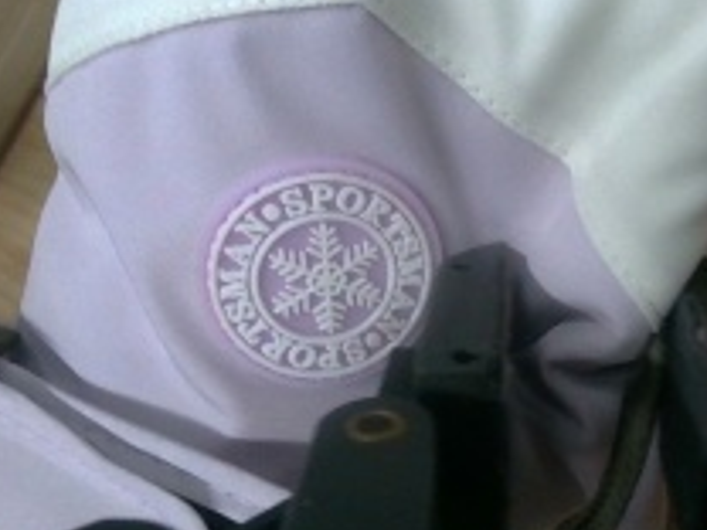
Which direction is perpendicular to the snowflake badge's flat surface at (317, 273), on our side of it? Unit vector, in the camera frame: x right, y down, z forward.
[-0.12, 0.22, -0.97]
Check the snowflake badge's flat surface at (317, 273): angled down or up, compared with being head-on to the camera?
down
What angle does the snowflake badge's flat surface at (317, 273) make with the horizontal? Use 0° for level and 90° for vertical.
41°
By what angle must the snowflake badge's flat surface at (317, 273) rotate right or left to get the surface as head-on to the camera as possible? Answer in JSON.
{"turn": "right", "degrees": 10}
